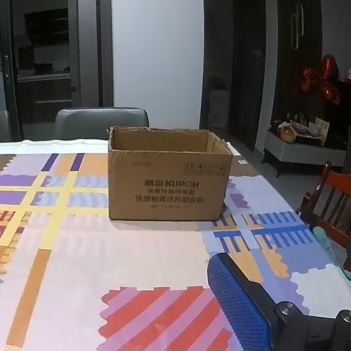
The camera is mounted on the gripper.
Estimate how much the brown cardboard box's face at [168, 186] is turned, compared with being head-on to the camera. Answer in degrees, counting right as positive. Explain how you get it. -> Normal (right, down, forward): x=0.16, y=0.47, z=-0.87
Result: 9
